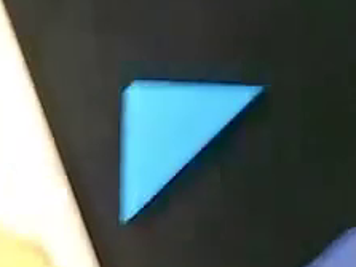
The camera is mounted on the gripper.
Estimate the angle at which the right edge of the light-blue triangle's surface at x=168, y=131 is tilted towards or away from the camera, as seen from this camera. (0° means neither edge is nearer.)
11 deg away
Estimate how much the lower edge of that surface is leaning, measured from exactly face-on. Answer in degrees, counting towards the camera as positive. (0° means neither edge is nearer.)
4
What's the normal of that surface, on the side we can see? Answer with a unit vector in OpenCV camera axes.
[0.21, -0.07, -0.98]
